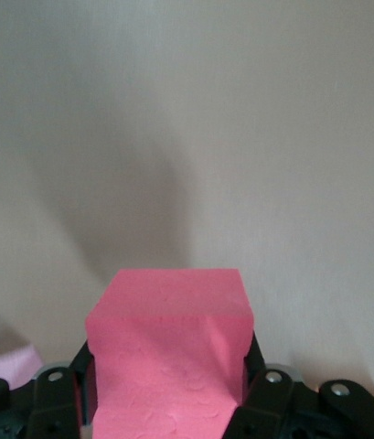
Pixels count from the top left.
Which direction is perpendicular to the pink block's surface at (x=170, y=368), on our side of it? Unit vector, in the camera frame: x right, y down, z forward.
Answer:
(-0.01, 0.20, -0.98)
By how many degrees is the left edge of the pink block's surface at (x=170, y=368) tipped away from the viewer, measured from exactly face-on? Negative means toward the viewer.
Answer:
3
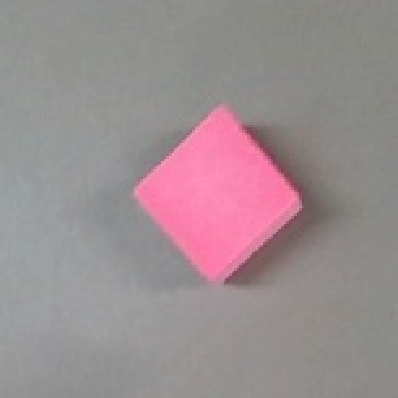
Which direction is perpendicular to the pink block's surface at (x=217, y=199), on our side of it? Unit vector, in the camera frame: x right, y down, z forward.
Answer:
(-0.12, -0.09, -0.99)
